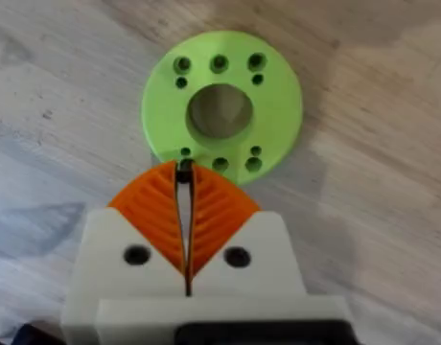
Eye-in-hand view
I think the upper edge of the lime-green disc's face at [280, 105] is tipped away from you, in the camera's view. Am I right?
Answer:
No.
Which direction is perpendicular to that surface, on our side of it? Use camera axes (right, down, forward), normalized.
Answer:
[-0.01, 0.43, -0.90]
